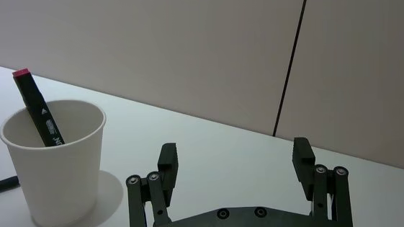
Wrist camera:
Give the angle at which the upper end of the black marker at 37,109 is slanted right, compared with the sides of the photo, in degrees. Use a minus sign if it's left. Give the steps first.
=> Ends: upper 18,70; lower 56,146
Result: -26
